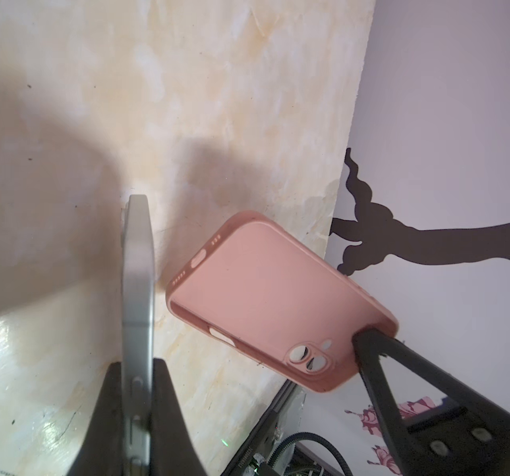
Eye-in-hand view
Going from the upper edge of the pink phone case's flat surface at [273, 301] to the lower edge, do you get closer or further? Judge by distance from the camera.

Further

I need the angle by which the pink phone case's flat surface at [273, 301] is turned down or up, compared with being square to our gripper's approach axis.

Down by 5°

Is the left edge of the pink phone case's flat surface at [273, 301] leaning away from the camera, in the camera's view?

Nope

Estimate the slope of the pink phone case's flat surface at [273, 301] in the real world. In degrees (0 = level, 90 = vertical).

42°

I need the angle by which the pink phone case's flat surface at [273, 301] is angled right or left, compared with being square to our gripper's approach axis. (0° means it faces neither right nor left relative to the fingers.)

Right by 1°

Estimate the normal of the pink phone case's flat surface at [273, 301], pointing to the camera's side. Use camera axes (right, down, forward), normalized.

(0.38, 0.55, -0.75)

